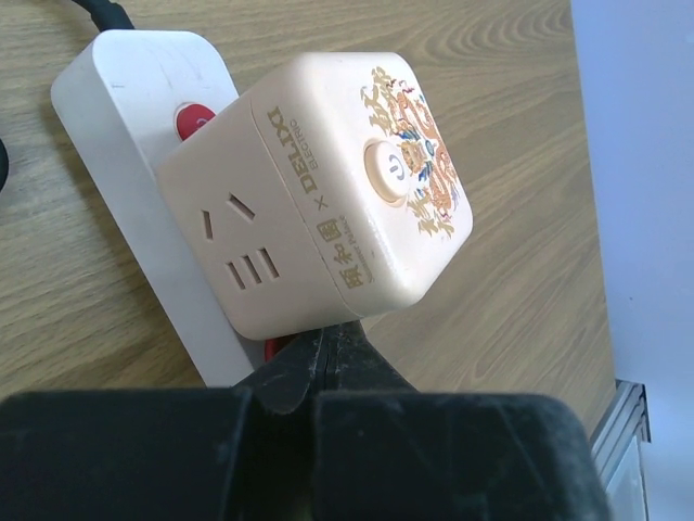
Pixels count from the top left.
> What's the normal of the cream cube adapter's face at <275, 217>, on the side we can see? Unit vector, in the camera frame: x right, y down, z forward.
(-0.46, 0.37, -0.80)
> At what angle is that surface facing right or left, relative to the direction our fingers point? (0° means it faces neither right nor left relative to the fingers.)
Left by 30°.
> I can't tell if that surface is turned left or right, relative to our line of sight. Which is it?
Left.
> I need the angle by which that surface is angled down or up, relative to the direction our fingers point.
Up by 26°.
